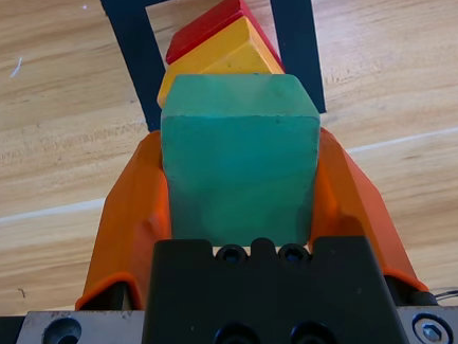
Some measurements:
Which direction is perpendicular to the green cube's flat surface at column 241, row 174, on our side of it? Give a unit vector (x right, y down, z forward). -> (0.03, 0.51, -0.86)
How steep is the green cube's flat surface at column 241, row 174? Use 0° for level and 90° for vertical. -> 4°
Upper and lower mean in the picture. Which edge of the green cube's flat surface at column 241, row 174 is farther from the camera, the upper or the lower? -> lower
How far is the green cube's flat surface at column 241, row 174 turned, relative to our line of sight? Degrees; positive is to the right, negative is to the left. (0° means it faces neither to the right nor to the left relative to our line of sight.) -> 4
